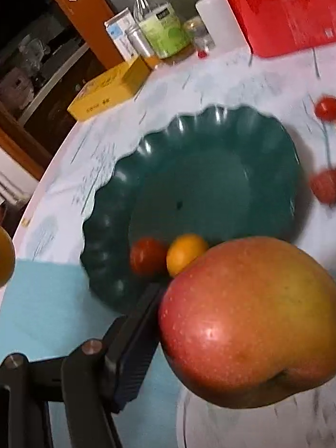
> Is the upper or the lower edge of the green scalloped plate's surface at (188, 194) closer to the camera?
The lower edge.
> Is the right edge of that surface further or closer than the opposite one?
Closer.
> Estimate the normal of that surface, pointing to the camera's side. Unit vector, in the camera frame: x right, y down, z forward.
(-0.54, -0.49, -0.69)
